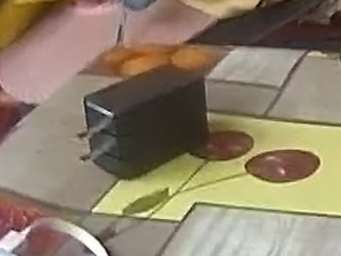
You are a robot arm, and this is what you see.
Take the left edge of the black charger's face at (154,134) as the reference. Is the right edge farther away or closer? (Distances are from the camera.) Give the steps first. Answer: Normal (right, down, forward): (0.52, 0.09, -0.85)
Result: Farther away.
